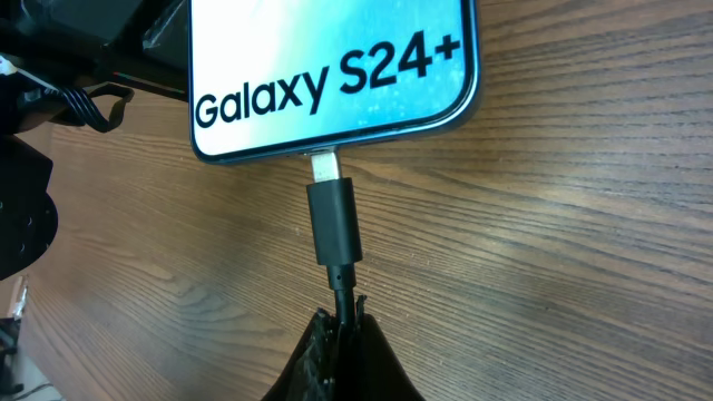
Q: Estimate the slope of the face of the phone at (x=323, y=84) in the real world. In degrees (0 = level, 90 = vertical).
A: 7°
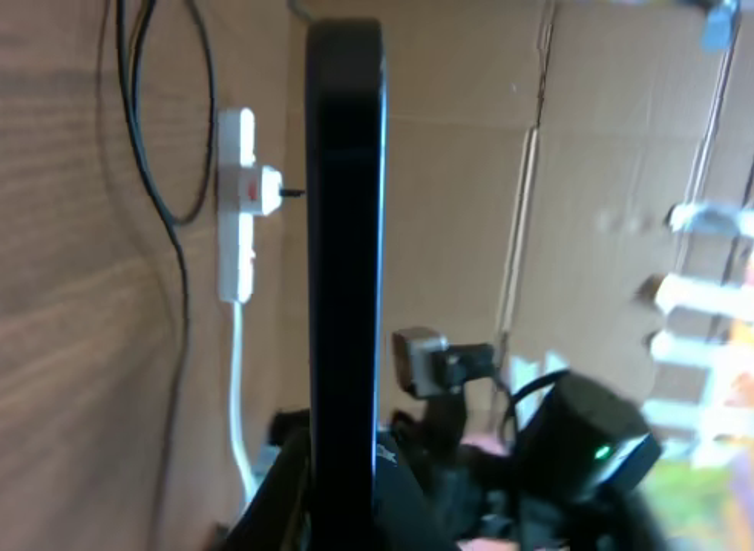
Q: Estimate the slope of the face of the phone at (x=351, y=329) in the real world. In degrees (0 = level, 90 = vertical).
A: 85°
